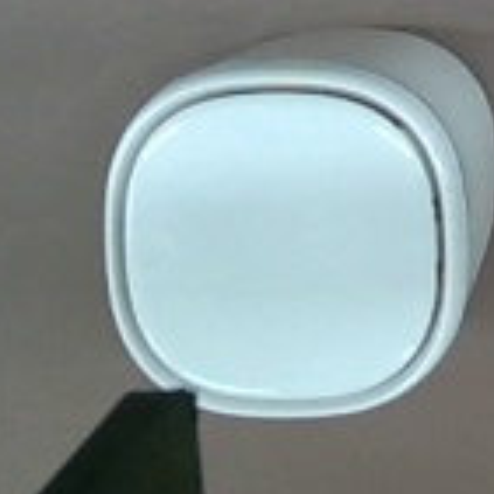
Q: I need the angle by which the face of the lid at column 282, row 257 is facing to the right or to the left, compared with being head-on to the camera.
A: 17 degrees left
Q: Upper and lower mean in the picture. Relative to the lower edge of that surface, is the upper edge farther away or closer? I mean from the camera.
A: closer
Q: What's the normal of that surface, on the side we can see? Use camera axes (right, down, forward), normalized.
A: (-0.30, 0.29, -0.91)
